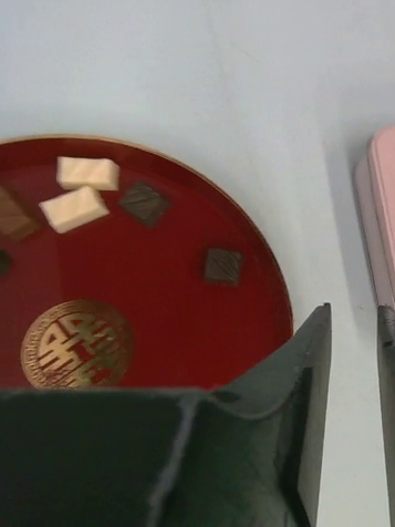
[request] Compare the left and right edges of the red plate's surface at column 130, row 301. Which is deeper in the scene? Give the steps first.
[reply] Normal (right, down, forward): (-0.11, -0.13, -0.99)
Result: Left.
